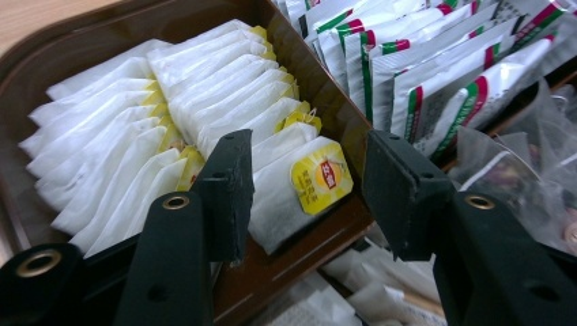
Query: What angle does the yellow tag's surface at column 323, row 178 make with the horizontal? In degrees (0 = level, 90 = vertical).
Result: 22 degrees
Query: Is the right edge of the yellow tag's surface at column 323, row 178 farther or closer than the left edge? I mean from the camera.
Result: farther
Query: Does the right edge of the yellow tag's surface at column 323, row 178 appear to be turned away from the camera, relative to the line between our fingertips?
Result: yep
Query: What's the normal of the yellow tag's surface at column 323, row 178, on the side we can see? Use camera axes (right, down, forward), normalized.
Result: (0.43, 0.00, -0.91)
